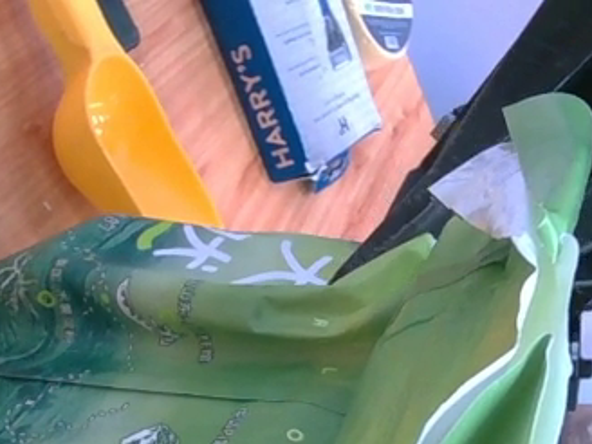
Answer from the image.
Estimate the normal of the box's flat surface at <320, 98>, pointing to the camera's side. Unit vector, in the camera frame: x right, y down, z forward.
(0.80, -0.18, -0.57)
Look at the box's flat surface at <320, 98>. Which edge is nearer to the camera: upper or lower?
lower
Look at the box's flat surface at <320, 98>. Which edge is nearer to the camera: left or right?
left
